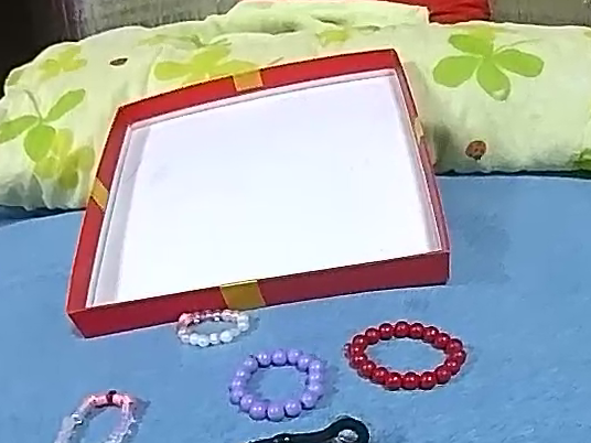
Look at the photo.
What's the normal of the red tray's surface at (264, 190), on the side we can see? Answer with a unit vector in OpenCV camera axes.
[-0.20, -0.69, -0.69]
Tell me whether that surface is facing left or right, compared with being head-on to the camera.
Left.
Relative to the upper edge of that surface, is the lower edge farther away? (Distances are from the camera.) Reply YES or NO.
NO
